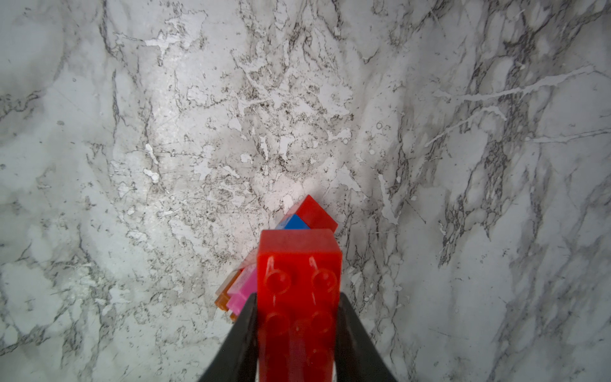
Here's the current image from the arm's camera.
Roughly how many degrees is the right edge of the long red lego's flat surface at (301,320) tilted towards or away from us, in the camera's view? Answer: Away by 5 deg.
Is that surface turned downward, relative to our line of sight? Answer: Yes.
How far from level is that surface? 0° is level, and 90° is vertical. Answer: 6 deg.
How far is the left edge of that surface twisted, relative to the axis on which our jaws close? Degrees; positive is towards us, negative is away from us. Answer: 4
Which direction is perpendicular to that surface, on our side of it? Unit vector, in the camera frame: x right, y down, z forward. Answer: (0.09, 0.13, -0.99)
